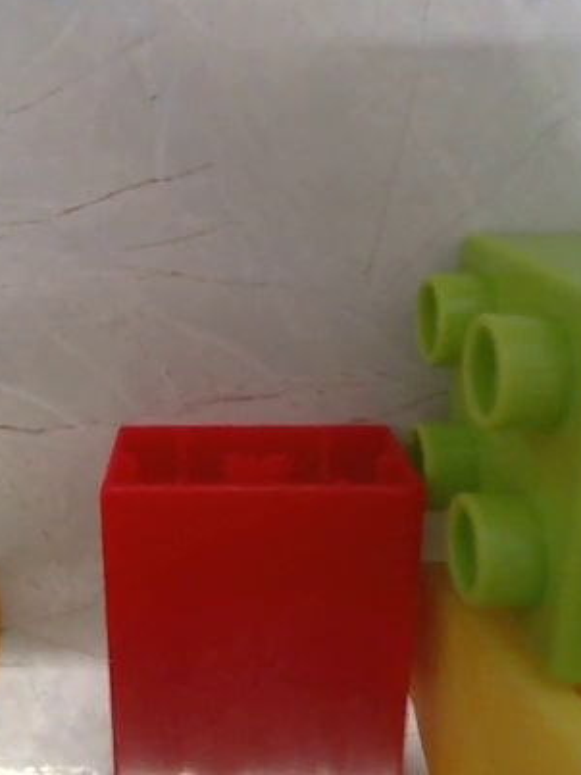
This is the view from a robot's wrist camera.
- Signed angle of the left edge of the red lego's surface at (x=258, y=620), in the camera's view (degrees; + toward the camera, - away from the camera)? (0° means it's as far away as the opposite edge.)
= 4
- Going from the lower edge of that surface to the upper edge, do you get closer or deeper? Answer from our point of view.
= closer
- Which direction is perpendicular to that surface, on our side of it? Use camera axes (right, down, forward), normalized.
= (0.10, 0.31, -0.94)
